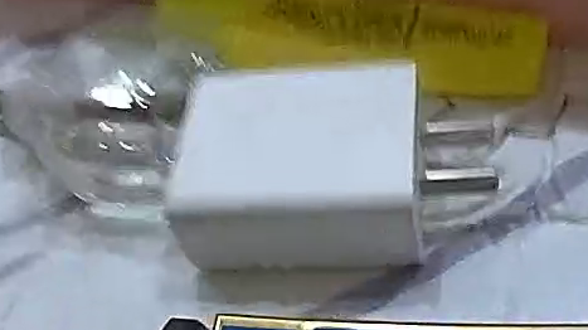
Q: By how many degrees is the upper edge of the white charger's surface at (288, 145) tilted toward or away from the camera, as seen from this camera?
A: 40° away from the camera
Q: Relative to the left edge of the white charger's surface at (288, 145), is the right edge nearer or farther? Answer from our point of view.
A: nearer
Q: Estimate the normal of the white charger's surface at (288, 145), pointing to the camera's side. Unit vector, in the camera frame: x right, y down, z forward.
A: (-0.23, -0.60, -0.77)
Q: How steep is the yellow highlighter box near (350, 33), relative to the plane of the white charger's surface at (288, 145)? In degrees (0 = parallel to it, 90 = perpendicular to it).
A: 2°
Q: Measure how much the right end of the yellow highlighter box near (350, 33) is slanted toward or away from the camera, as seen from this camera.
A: 19° toward the camera
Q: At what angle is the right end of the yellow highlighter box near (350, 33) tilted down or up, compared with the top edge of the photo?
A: 7° down
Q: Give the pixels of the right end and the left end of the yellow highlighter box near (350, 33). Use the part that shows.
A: (547, 59) and (154, 11)
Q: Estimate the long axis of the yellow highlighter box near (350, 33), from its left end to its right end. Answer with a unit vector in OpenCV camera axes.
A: (0.92, 0.16, -0.35)
